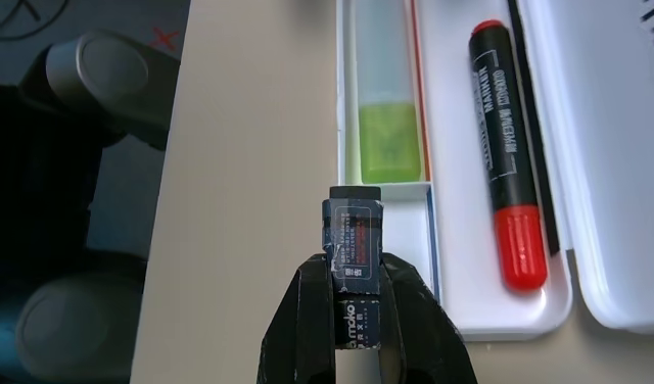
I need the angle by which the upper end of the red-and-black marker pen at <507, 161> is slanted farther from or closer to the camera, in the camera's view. 26° farther from the camera
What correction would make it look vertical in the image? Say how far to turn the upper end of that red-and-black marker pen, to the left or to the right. Turn it 9° to the right
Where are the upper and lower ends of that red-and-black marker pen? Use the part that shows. <485, 21> and <527, 291>
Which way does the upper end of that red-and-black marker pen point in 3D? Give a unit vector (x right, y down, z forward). x=-0.03, y=-0.93, z=0.37
